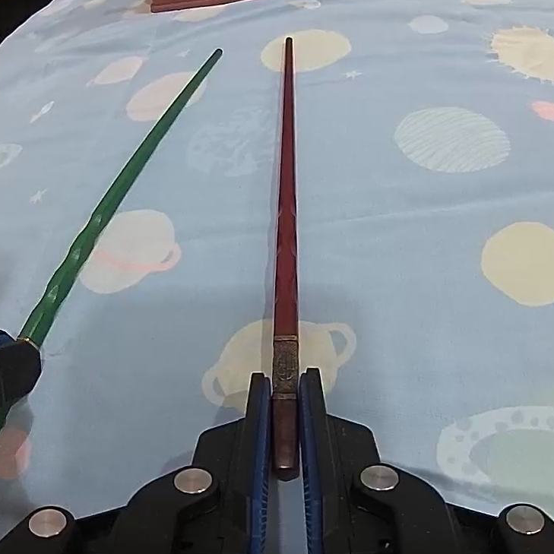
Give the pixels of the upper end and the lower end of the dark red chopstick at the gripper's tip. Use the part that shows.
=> (288, 37) and (284, 479)
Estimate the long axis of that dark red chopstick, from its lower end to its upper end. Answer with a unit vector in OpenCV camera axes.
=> x=0.02, y=-0.79, z=0.61
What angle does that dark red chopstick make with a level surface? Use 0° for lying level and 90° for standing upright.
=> 1 deg
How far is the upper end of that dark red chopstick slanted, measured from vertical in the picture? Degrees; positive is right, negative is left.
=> 1
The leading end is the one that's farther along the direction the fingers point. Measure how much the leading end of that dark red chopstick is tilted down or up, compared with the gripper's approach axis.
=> 37 deg up
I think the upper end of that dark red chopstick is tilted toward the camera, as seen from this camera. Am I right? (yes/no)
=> no
